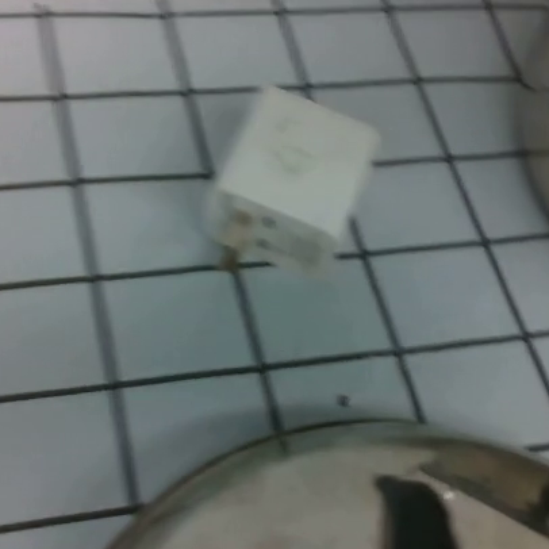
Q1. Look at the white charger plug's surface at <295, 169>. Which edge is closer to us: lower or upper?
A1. The lower edge

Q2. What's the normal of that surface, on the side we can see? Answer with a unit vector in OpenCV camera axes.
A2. [0.19, -0.57, -0.80]

